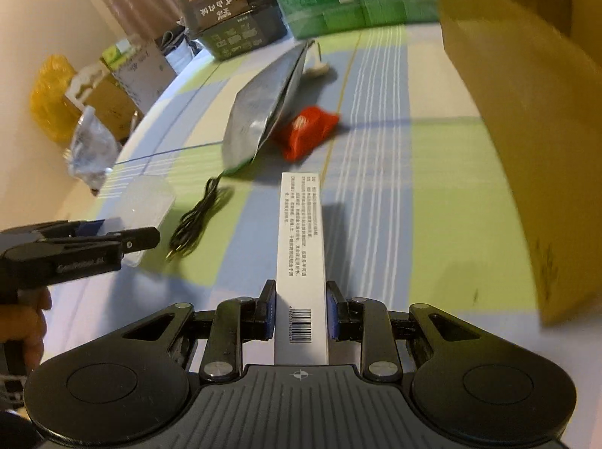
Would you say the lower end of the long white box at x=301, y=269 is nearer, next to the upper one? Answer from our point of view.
yes
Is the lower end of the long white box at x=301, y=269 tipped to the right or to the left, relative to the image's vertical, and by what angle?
1 deg to the right
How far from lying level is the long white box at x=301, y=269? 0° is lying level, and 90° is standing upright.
2 deg
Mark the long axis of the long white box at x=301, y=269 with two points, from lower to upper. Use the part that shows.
x=302, y=365 and x=299, y=172
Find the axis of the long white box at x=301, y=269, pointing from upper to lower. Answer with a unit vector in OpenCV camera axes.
[0.01, 0.83, -0.56]
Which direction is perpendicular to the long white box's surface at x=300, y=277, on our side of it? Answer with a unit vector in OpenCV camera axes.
[-0.04, -0.56, -0.83]
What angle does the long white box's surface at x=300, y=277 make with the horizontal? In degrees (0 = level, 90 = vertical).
18 deg
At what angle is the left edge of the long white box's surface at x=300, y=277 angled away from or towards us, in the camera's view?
3 deg away from us
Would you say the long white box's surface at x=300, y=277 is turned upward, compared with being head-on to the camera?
yes
